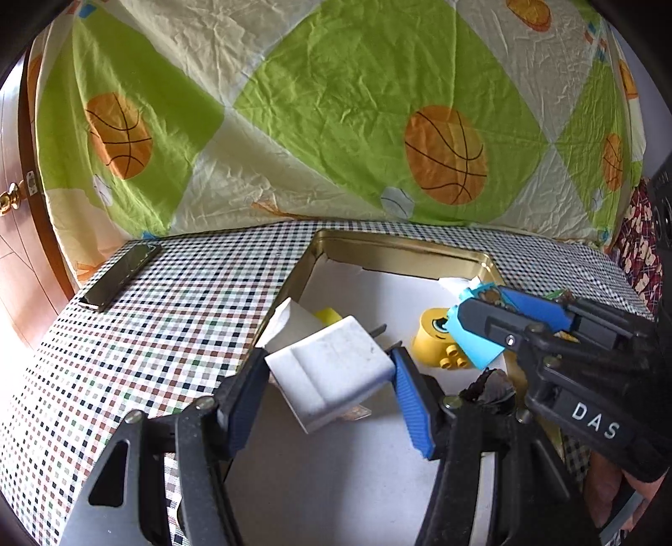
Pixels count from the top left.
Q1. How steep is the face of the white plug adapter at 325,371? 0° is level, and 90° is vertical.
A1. 9°.

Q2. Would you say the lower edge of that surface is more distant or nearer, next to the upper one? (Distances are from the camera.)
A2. Nearer.

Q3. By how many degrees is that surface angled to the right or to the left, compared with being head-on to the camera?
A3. 1° right.

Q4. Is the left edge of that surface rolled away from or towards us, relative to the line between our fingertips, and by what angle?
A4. 1° towards.

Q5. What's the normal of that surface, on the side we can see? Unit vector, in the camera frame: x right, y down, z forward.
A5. (0.05, -0.74, -0.68)

